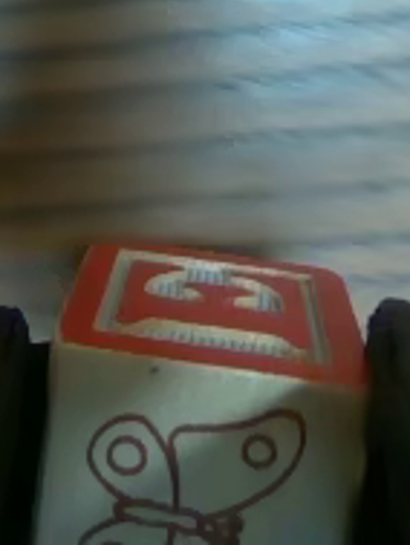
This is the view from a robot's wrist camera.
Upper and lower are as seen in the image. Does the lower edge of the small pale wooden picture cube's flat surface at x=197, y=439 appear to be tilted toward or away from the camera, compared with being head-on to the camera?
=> away
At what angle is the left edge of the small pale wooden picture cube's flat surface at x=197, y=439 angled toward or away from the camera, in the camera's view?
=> 1° toward
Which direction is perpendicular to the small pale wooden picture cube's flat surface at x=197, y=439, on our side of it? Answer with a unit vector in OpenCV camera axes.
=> [0.03, 0.23, -0.97]
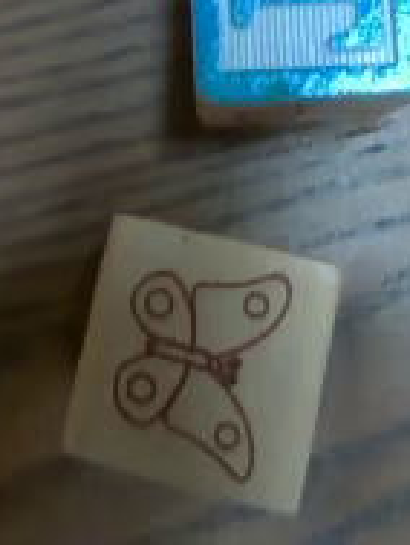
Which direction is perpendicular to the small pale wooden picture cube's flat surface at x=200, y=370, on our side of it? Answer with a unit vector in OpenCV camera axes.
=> [-0.02, 0.03, -1.00]
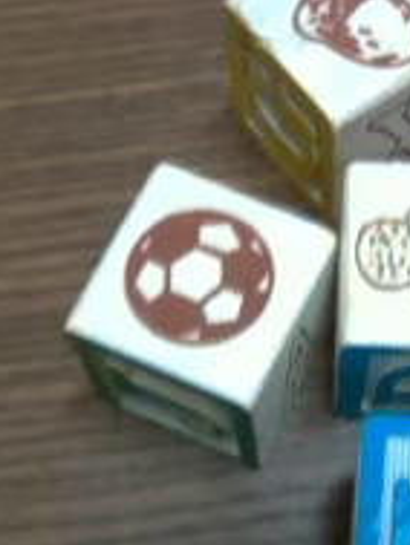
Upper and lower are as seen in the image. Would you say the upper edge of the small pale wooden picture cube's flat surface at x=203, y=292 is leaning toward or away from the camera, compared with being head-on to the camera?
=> away
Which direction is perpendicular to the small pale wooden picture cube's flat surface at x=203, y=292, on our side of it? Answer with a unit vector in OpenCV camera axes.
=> [-0.11, -0.50, -0.86]
